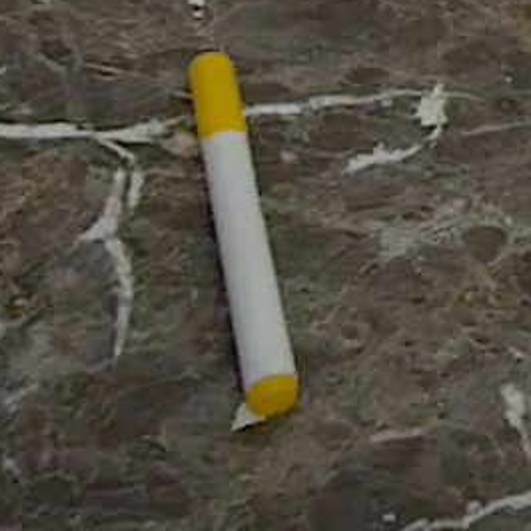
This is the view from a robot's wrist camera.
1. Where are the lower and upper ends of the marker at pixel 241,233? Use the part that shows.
274,417 and 208,52
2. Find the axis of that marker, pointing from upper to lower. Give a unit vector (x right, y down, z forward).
(0.19, 0.82, -0.54)
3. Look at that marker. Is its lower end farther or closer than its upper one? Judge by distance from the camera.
Closer.
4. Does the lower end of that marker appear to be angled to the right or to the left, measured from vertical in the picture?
Right.
